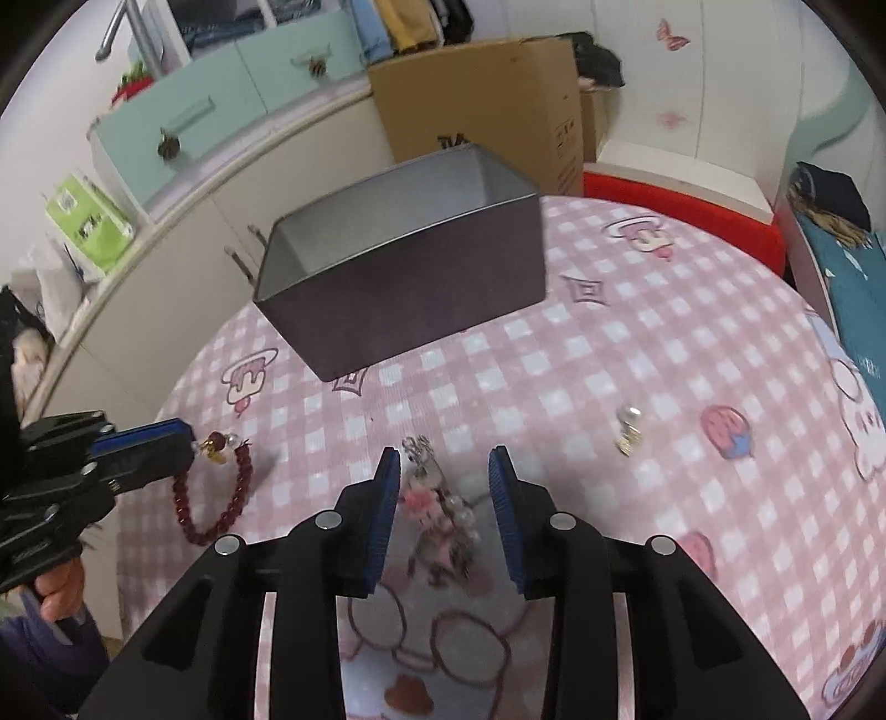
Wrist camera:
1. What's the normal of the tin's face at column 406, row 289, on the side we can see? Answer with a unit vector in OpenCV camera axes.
(0.26, 0.73, -0.63)
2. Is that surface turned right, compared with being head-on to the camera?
yes
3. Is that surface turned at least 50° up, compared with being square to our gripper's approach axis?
no
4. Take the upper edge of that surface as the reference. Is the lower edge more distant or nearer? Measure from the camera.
more distant
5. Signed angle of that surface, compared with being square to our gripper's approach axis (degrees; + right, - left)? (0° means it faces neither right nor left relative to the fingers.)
19
